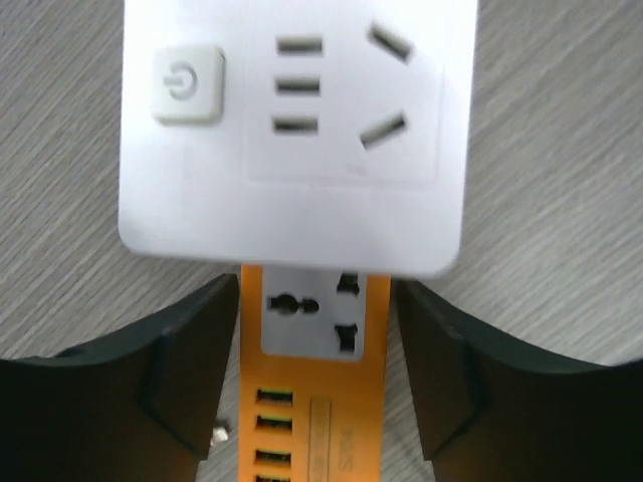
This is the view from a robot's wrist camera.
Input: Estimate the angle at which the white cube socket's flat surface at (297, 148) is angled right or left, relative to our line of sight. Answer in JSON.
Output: {"direction": "left", "degrees": 13}
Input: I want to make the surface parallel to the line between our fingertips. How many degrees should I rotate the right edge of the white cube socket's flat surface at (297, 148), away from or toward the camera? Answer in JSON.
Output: {"turn": "away", "degrees": 9}
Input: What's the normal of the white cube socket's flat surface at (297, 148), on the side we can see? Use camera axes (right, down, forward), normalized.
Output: x=-0.16, y=0.07, z=-0.99
